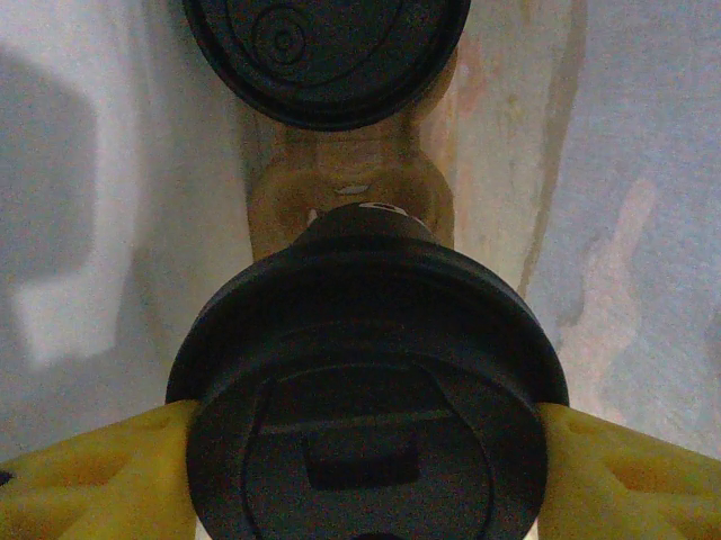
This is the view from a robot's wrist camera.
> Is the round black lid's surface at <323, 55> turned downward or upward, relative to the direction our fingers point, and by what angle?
down by 1°
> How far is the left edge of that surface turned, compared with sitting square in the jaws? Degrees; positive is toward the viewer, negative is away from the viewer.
2
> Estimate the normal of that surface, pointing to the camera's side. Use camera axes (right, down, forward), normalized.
[0.02, 0.48, -0.88]
